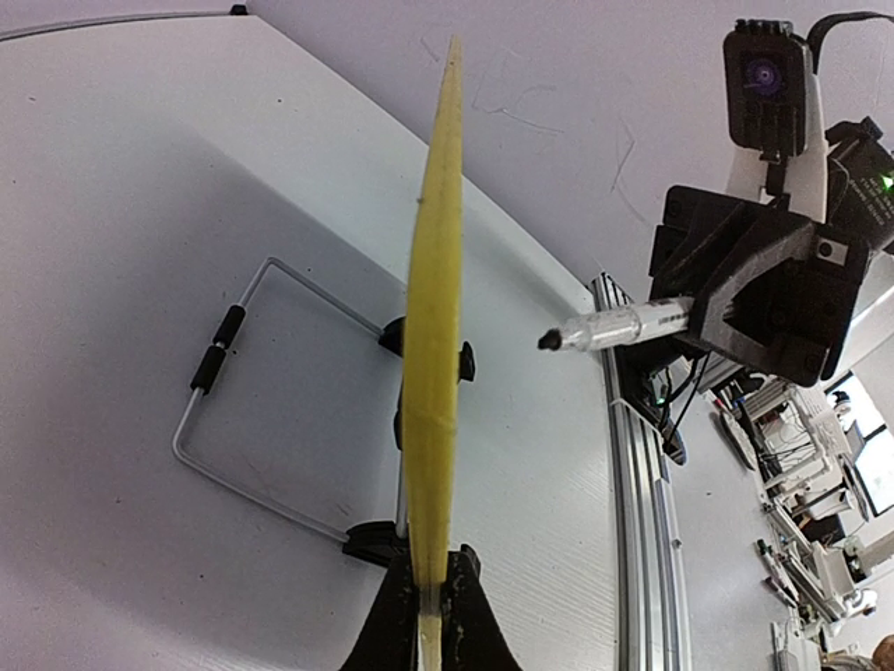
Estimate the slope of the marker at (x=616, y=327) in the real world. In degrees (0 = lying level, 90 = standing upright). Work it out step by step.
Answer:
Ends: left (x=537, y=343); right (x=696, y=311)
Axis, right to left (right, down, forward): (-0.83, 0.12, -0.55)
Up: (0.62, -0.57, -0.54)
Result: 17°.
